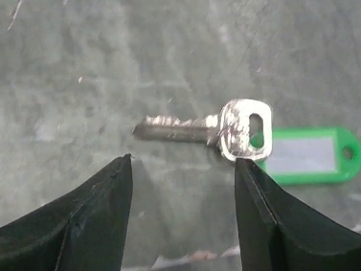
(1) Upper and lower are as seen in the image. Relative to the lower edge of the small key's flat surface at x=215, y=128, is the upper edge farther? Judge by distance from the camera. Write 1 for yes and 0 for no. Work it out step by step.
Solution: Normal (right, down, forward): (0.09, -0.16, -0.98)
Result: 1
